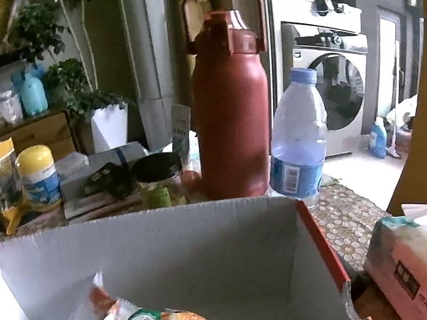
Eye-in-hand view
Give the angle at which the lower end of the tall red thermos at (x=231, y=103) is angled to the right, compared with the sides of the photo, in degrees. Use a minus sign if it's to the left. 4
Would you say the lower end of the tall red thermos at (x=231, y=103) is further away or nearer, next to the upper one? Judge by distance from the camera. Further away.
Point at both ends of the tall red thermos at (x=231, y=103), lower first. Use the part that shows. (x=235, y=199) and (x=223, y=10)
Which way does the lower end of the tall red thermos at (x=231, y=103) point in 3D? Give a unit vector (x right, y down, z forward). x=0.06, y=0.95, z=0.31
